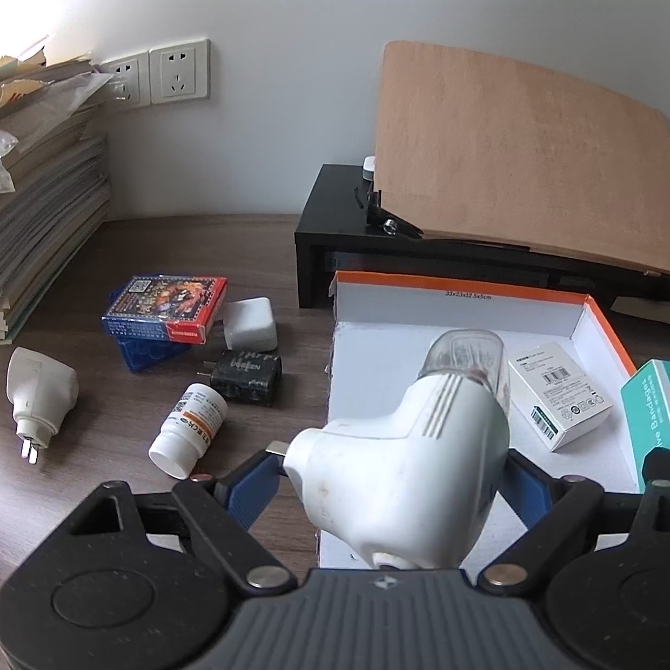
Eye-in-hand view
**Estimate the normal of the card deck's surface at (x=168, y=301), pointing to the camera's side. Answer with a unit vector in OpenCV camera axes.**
(0.03, -0.73, -0.68)

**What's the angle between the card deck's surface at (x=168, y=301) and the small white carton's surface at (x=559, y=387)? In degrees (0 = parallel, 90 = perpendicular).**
2 degrees

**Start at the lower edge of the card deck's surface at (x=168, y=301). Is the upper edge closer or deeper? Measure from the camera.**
deeper

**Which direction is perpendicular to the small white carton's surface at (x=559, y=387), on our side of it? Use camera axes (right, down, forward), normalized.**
(0.00, -0.74, -0.67)

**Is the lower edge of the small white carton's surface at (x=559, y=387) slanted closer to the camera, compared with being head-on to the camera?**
yep

